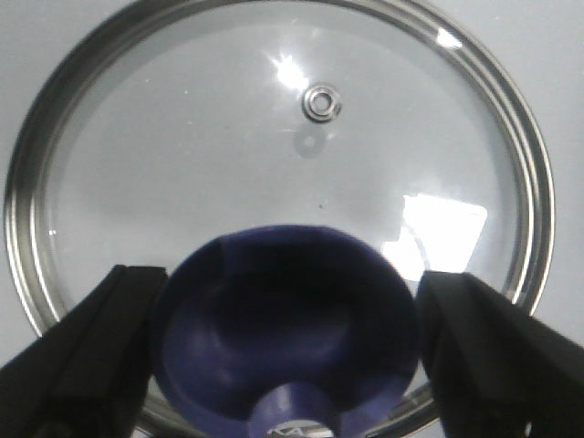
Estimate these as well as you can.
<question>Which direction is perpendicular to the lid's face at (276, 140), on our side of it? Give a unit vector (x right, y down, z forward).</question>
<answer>x=0.01, y=0.35, z=-0.94</answer>
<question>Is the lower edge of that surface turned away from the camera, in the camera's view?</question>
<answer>Yep.</answer>
